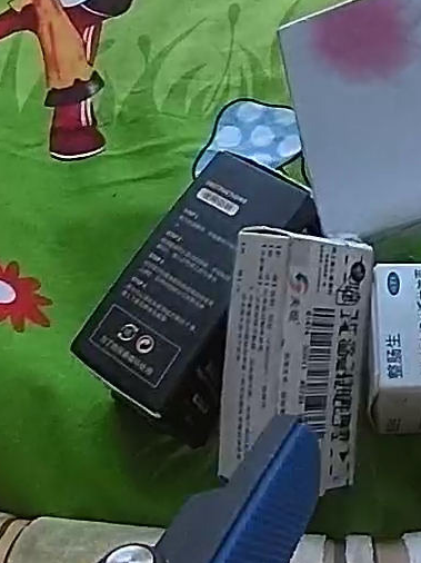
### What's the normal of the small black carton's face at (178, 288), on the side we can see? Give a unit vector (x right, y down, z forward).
x=-0.25, y=-0.45, z=-0.86

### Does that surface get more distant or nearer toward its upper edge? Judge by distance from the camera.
More distant.

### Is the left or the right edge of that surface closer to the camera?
The right edge.

